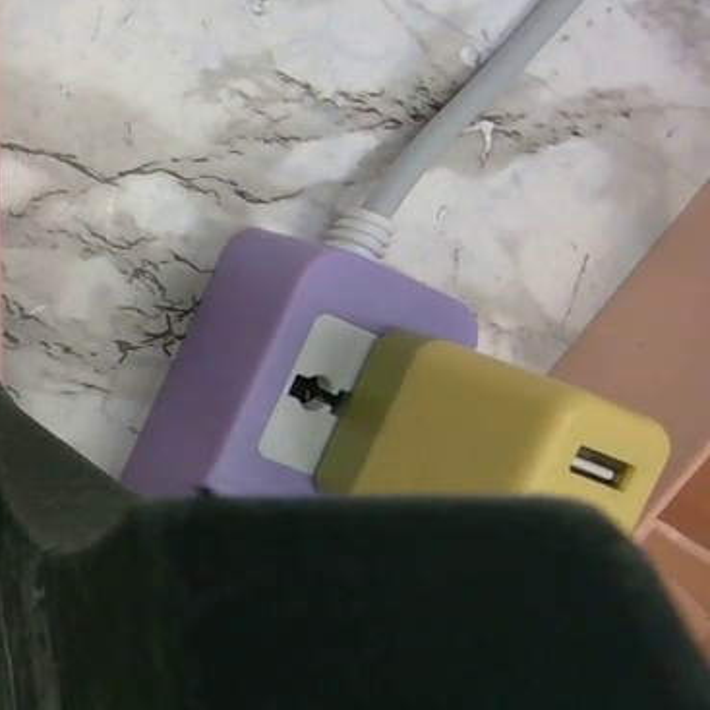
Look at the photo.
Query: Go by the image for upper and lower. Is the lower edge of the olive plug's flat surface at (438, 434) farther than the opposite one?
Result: nope
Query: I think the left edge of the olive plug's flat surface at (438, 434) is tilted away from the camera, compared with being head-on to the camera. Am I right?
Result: yep
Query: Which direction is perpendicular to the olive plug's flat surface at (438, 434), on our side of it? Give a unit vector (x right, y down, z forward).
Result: (-0.70, -0.31, -0.65)
